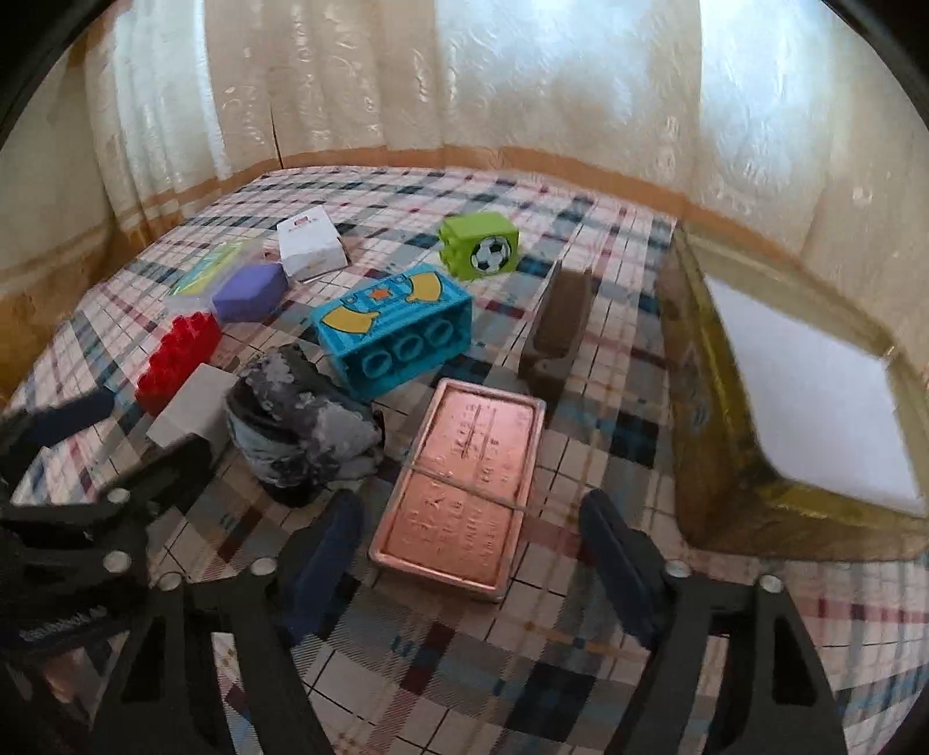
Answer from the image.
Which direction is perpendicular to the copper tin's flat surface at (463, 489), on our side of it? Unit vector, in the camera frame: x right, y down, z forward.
[0.02, -0.65, -0.76]

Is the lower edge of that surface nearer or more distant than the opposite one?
Nearer.

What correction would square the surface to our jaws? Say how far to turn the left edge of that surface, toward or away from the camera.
Turn it 1° away from the camera.

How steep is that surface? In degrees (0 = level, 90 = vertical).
1°.

